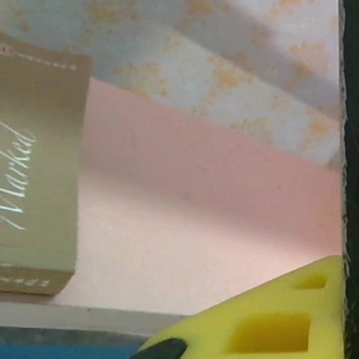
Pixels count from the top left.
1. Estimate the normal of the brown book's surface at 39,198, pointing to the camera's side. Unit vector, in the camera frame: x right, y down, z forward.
(0.42, -0.68, -0.60)
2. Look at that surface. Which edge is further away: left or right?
Right
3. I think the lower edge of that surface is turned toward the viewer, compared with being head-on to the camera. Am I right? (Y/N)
Y
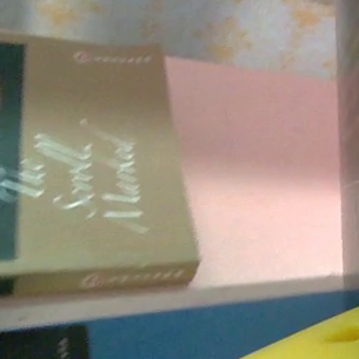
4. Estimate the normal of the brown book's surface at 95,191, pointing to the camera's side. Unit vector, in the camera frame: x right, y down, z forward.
(0.20, -0.70, -0.69)
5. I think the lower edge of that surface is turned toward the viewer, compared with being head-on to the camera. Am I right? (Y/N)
Y
